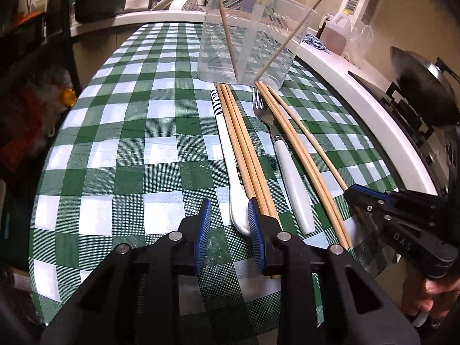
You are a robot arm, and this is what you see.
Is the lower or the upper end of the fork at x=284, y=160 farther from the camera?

The upper end.

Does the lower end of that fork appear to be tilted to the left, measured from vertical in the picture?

No.

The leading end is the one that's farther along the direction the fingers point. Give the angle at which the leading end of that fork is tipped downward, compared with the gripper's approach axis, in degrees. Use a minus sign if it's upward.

-35

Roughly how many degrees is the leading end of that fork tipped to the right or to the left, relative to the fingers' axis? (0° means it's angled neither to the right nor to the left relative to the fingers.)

To the left by 9 deg.

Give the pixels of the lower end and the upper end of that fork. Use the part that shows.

x=310, y=233 and x=252, y=89

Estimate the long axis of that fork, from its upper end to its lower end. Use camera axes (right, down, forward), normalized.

(0.13, 0.81, -0.57)

